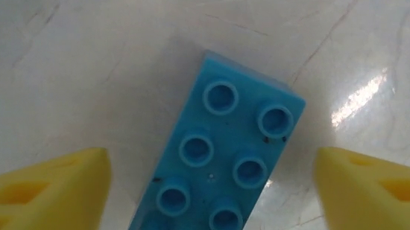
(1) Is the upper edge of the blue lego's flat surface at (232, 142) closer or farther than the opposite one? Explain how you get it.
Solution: Normal (right, down, forward): [0.02, 0.31, -0.95]
Result: Closer.
